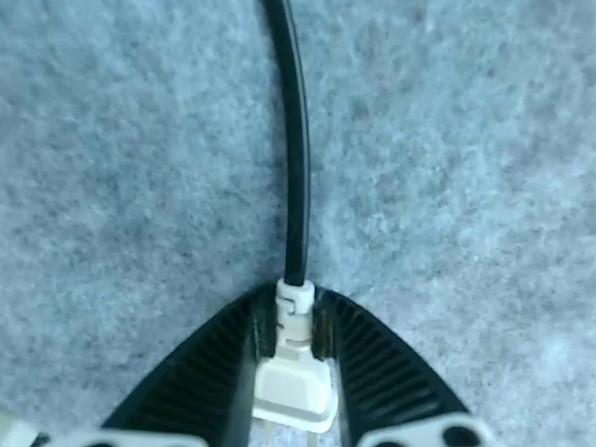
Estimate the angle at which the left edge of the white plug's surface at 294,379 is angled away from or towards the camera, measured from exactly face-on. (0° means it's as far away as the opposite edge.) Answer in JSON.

{"direction": "away", "degrees": 9}

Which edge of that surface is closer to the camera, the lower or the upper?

Upper

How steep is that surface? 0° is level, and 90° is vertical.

8 deg

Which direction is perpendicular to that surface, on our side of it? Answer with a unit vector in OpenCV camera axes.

[-0.12, 0.33, -0.94]

